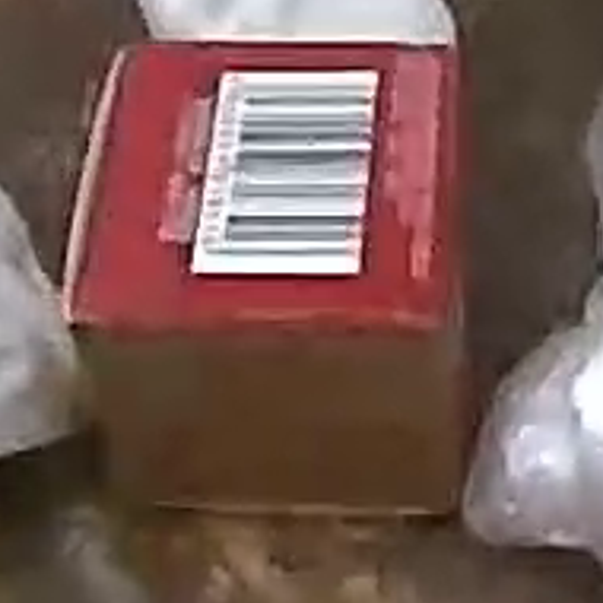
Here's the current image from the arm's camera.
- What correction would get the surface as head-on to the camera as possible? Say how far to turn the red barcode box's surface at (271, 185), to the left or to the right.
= Turn it right by 10 degrees
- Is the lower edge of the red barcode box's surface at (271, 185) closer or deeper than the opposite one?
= Closer
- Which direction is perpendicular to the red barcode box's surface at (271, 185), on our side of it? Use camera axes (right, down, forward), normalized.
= [-0.13, -0.58, -0.80]
